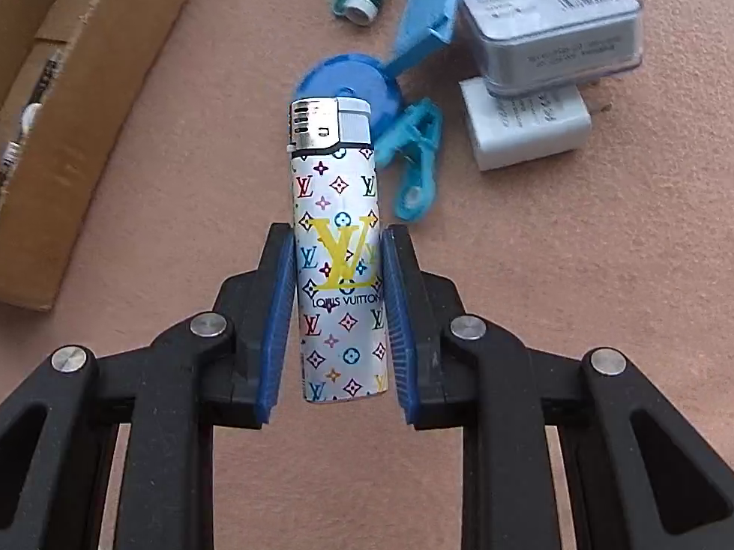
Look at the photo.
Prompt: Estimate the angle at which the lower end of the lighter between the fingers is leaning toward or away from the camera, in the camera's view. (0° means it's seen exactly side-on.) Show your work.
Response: Ends: lower x=353, y=399; upper x=324, y=97
Axis, upper to lower (right, down, forward): (0.10, 0.99, 0.06)
Result: 0 deg

